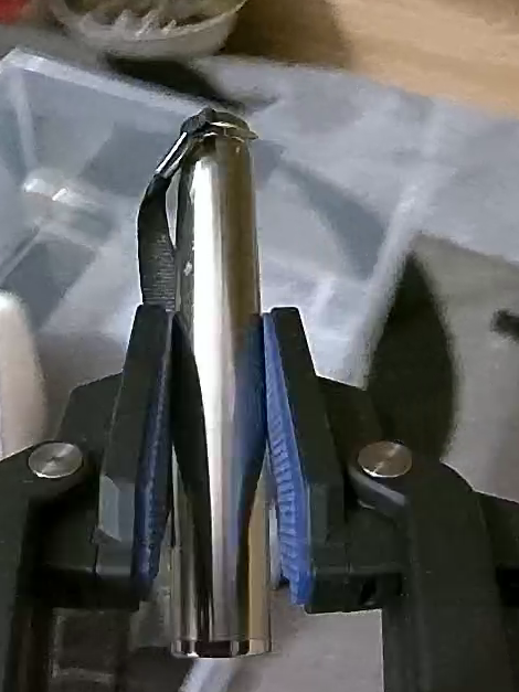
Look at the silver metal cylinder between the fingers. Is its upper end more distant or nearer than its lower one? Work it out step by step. Ends: upper <211, 110>; lower <221, 657>
Axis, lower to upper (right, down, forward): (-0.04, -0.96, 0.29)
Result: More distant.
